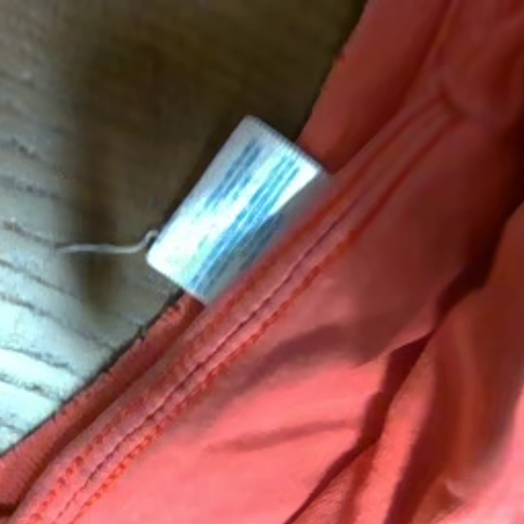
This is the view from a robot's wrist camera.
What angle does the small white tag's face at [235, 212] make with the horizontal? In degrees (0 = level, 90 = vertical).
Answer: 6 deg.
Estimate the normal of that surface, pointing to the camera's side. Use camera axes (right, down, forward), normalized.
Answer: (0.06, 0.20, -0.98)
